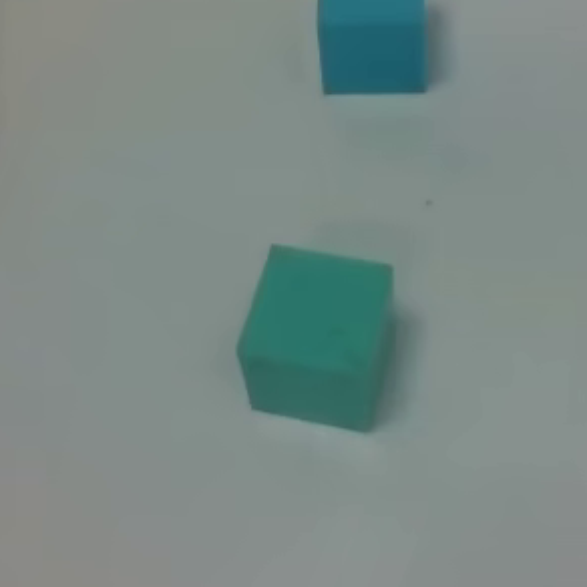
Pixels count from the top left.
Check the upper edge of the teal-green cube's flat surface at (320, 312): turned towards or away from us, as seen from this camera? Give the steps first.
Normal (right, down, forward): x=-0.08, y=-0.50, z=-0.86
Result: away
